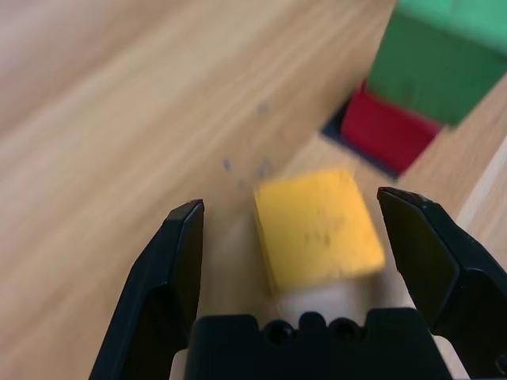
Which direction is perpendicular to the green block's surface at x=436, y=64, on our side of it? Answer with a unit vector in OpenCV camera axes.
[-0.59, 0.74, -0.32]

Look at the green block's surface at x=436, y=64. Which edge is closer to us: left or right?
Right

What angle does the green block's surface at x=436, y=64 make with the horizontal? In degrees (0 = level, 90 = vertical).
89°

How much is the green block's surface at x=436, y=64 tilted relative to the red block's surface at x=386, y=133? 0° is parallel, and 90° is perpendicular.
4°

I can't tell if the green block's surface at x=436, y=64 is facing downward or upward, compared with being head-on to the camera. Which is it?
Down

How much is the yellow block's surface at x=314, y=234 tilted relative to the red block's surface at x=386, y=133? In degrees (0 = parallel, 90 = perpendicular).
89°

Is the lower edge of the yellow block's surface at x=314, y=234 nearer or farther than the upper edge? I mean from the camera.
Nearer

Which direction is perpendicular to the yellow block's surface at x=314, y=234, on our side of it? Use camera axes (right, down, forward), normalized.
[-0.02, -0.45, -0.89]

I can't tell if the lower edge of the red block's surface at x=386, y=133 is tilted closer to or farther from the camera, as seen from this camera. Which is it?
Farther

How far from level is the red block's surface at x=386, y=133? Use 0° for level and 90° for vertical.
89°

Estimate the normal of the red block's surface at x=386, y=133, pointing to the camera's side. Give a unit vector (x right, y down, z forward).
[-0.64, 0.70, -0.32]

